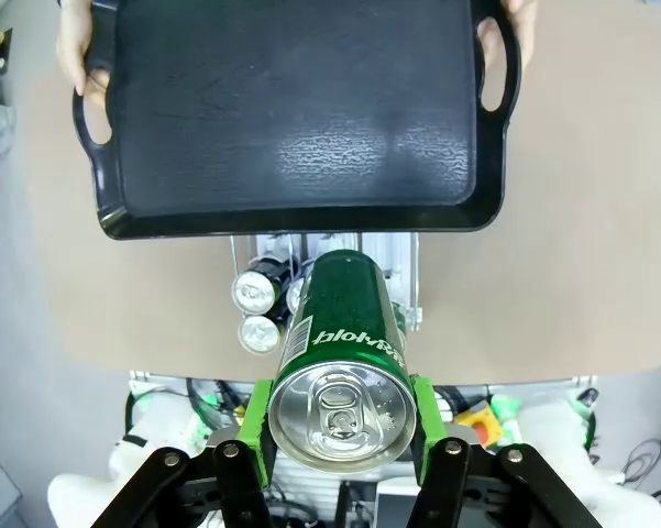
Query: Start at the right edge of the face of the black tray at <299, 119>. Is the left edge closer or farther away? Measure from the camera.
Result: Farther away
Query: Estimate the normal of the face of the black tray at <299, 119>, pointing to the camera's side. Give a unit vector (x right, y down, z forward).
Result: [-0.15, 0.32, -0.94]
